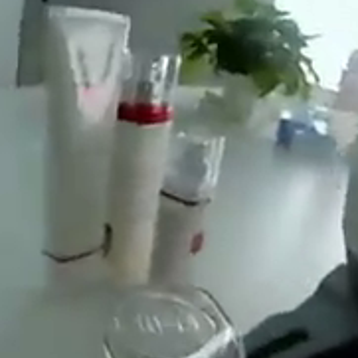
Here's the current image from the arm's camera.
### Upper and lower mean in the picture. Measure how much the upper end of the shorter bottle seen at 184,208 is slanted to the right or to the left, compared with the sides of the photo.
to the right by 12 degrees

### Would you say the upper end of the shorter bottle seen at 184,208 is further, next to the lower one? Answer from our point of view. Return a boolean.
false

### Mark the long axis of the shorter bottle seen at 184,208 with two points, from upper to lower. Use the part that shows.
200,130 and 166,286

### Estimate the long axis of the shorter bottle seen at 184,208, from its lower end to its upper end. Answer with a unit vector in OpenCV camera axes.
(0.20, -0.96, -0.22)

